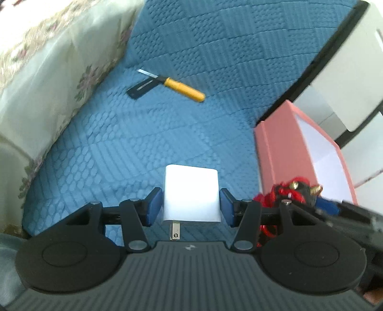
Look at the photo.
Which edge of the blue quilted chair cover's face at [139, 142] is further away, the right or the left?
the right edge

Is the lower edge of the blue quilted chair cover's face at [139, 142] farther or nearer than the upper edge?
nearer

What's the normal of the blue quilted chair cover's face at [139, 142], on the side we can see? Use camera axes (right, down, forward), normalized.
(0.44, -0.46, -0.77)

